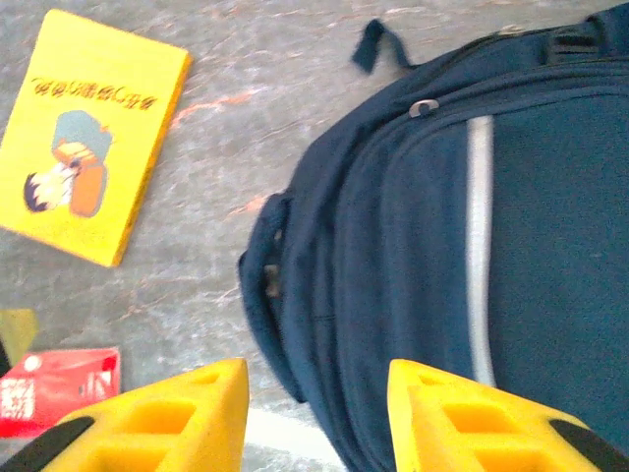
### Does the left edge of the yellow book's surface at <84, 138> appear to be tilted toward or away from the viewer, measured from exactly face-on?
Away.

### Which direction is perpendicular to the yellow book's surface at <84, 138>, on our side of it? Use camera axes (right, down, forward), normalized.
x=-0.11, y=-0.04, z=-0.99

